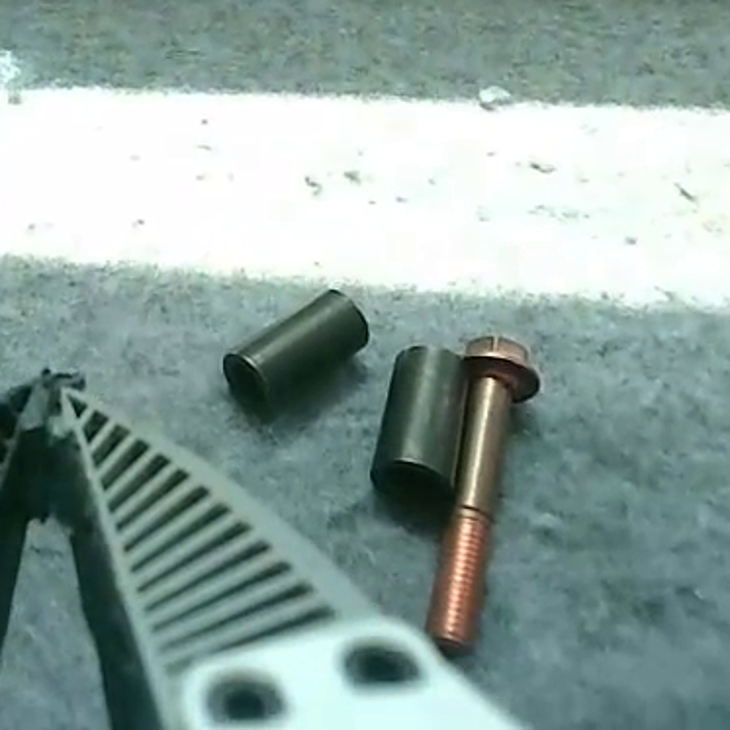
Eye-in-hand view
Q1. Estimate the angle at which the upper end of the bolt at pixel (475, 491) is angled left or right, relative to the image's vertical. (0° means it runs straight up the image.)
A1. 11 degrees right

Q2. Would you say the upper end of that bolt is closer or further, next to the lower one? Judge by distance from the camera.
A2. Further

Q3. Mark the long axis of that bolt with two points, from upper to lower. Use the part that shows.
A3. (505, 338) and (443, 653)

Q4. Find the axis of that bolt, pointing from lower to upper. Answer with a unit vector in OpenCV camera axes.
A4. x=0.24, y=-0.83, z=0.50

